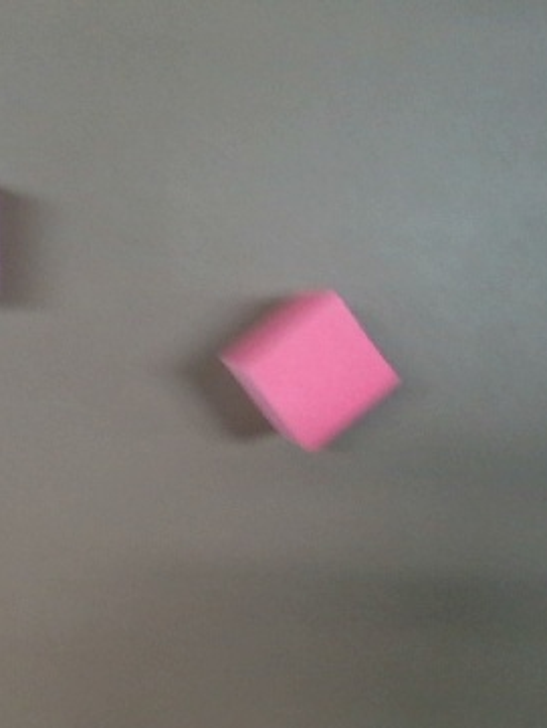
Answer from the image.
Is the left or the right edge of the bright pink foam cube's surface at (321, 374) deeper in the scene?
The right edge
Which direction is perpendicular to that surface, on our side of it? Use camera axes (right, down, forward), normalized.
[0.26, 0.09, -0.96]
